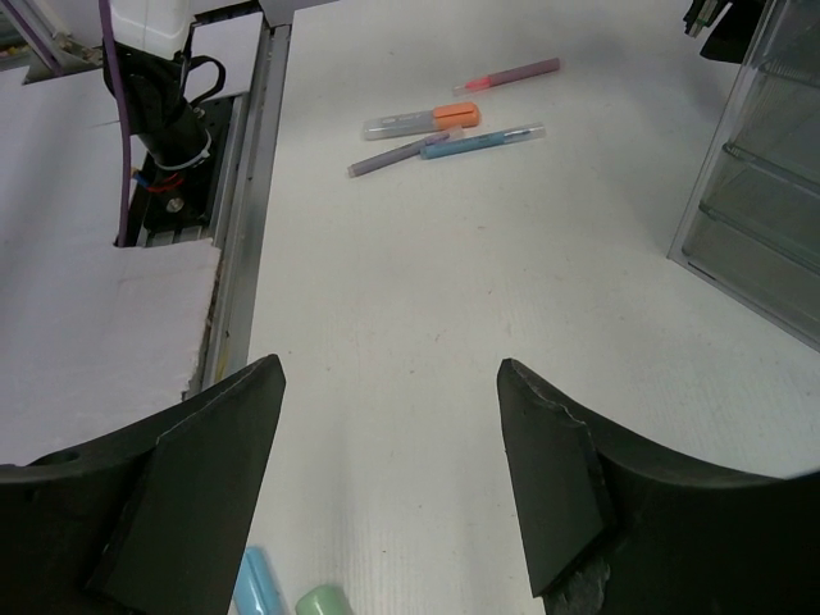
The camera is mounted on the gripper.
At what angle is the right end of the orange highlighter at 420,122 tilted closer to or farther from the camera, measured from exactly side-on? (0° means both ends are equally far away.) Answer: 8 deg closer to the camera
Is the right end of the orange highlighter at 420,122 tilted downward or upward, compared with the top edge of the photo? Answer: upward
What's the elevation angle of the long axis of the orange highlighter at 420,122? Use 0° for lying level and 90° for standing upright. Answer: 3 deg
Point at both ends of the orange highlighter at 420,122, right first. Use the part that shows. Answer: 479,111 and 362,132
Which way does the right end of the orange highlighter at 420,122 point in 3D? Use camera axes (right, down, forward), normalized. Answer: x=0.97, y=-0.10, z=-0.21
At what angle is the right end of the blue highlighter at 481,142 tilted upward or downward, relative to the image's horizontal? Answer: 11 deg upward
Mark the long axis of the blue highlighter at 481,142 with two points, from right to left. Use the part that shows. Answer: 545,129 and 420,154
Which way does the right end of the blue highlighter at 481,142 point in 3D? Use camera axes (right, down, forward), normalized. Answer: x=0.98, y=-0.17, z=-0.08
